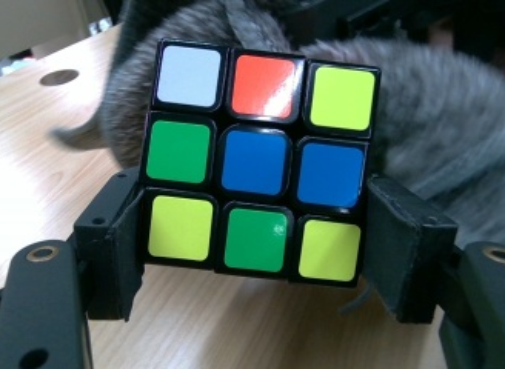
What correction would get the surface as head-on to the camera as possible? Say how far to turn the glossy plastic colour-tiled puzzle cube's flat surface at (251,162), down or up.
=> turn it 8 degrees down
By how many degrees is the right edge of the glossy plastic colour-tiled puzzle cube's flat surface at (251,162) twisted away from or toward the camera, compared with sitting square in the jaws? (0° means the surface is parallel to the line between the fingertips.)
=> 4 degrees toward
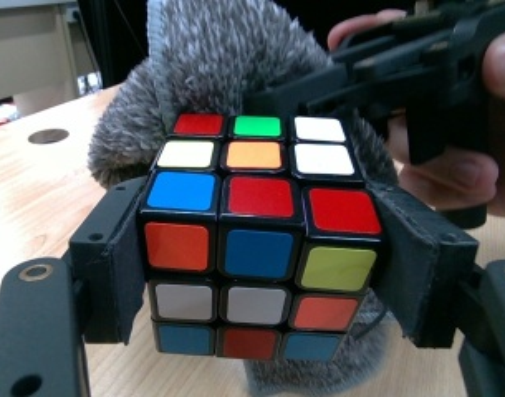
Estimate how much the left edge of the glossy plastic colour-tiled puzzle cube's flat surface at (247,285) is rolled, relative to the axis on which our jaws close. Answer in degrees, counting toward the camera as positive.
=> -5
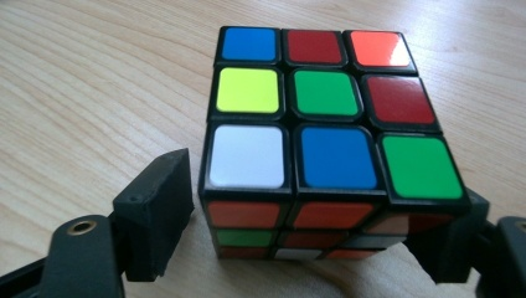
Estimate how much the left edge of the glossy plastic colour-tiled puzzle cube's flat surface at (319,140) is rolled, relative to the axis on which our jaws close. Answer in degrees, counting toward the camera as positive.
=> 3
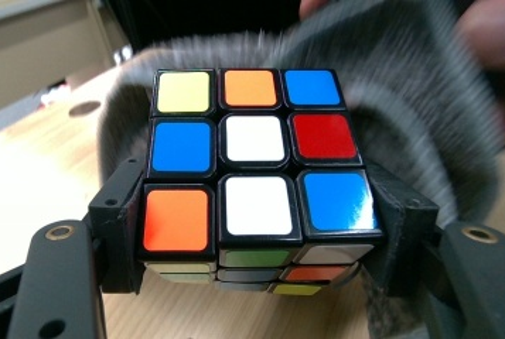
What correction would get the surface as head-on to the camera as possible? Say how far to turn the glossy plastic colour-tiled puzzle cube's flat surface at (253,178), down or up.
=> turn it 26 degrees down
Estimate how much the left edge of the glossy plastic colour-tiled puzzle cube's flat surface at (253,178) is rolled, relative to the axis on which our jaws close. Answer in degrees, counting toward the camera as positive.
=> -2
